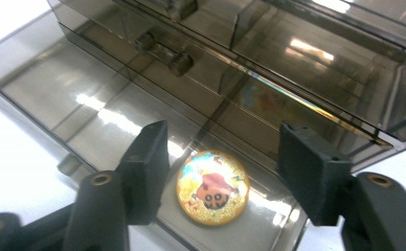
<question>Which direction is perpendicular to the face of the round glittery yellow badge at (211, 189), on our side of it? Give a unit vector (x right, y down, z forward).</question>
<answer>(0.06, -0.46, -0.89)</answer>
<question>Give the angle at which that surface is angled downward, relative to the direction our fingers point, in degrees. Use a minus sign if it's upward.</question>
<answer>-45</answer>
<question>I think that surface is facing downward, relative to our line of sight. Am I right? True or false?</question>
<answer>false</answer>
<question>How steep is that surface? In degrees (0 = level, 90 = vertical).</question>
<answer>1°</answer>
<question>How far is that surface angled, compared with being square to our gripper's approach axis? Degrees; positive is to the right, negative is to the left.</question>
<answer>4</answer>
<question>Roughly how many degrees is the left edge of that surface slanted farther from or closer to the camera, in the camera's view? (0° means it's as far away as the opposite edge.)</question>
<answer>closer by 6°</answer>
